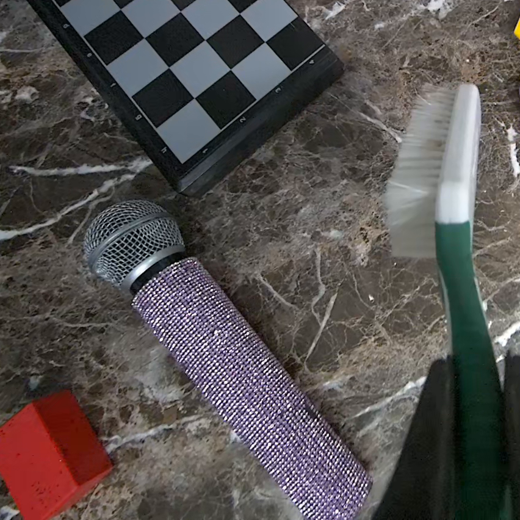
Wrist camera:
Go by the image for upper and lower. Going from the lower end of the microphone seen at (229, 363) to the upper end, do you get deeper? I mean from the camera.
Yes.
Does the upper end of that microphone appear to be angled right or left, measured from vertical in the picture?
Left.
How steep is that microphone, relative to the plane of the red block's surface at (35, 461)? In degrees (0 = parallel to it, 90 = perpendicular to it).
2°.
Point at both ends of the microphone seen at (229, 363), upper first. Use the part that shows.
(107, 208) and (353, 519)
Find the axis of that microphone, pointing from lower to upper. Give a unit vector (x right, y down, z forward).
(-0.62, -0.74, 0.25)
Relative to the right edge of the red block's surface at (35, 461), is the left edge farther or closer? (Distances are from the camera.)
Farther.
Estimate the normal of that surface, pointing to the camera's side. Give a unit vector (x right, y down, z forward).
(-0.37, -0.07, -0.93)
